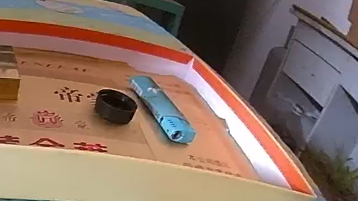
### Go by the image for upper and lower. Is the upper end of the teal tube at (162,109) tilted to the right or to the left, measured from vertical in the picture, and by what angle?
To the left by 36°.

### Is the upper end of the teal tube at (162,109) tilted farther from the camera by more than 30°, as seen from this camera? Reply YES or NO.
YES

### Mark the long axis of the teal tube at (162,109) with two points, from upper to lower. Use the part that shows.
(134,74) and (187,145)

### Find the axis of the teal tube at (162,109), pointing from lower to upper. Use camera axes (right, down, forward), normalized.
[-0.45, -0.57, 0.68]

